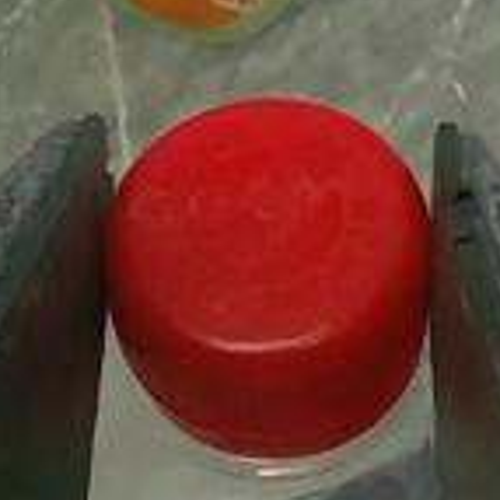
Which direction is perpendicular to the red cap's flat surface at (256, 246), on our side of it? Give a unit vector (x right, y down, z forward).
(0.03, -0.36, -0.93)
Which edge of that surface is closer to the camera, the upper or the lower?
The lower edge.
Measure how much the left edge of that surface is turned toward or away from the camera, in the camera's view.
2 degrees toward the camera.
